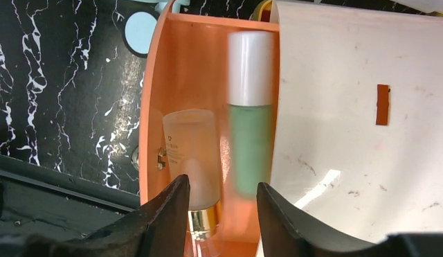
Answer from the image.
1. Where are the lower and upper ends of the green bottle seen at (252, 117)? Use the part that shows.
(253, 197) and (251, 31)
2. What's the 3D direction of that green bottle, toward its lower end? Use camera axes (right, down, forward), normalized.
(0.05, 0.97, 0.22)
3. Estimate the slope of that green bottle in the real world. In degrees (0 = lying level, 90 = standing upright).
3°.
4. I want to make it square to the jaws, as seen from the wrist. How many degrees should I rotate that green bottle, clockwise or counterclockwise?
Turn it 2° clockwise.
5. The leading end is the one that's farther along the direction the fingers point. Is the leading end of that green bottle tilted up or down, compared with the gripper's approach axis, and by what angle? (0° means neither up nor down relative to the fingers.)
58° up.
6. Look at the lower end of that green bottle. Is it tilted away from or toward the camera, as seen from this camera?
Away from the camera.
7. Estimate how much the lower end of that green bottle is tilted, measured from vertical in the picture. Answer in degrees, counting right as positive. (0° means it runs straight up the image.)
1
